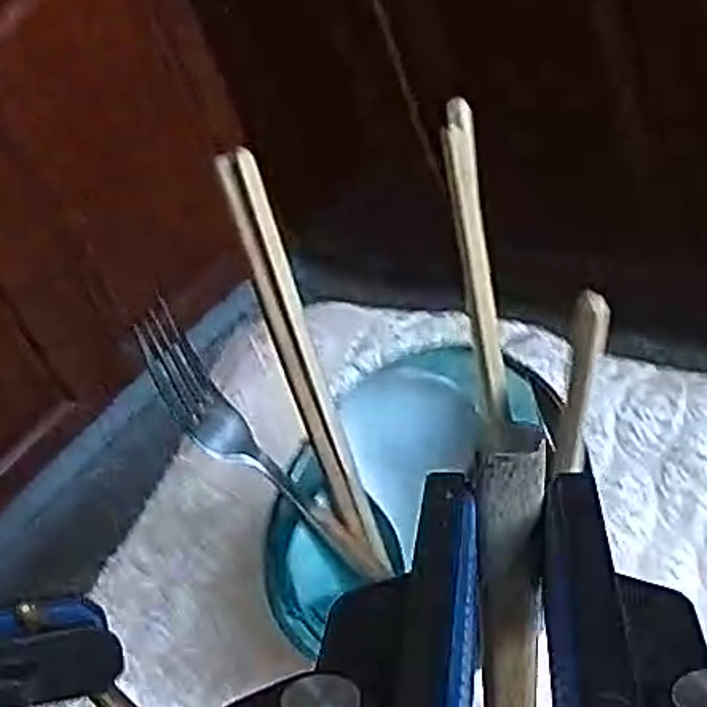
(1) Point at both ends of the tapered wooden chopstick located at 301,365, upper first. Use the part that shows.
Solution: 233,149 and 376,579
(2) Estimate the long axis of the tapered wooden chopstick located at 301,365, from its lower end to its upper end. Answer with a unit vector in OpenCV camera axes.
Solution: (-0.28, -0.90, -0.33)
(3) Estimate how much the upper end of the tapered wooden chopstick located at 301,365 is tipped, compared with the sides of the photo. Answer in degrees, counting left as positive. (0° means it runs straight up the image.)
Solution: 18
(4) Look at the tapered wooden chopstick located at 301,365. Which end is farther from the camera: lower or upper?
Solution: the lower end
